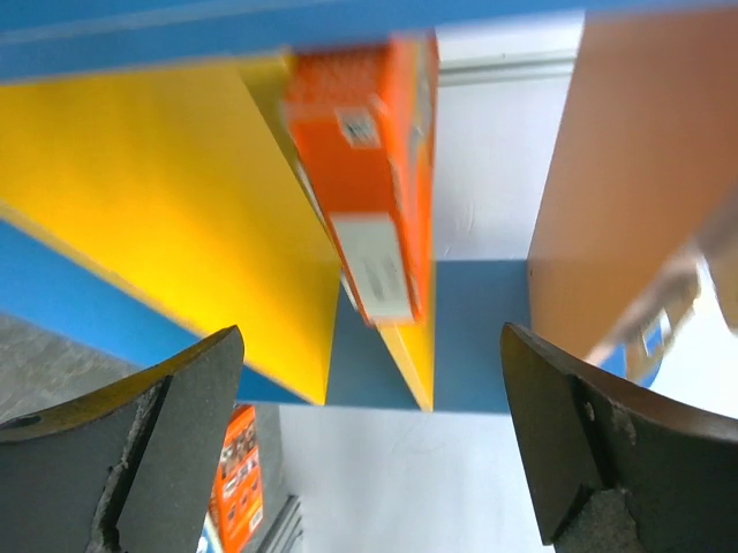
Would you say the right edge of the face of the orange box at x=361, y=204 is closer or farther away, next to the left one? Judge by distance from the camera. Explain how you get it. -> Normal (right, down, forward): x=-0.13, y=0.82, z=-0.56
Result: closer
